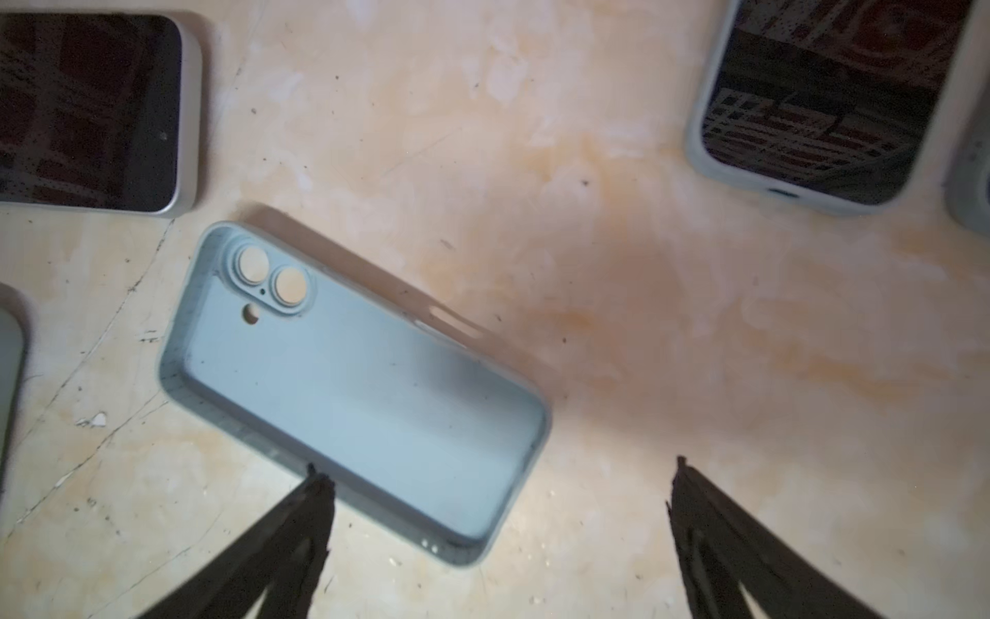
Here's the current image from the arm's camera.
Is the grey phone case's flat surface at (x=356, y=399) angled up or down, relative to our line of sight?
down

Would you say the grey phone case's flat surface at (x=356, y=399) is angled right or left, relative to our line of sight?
left

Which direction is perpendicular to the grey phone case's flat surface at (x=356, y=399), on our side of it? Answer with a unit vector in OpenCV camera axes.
x=-0.09, y=0.07, z=-0.99

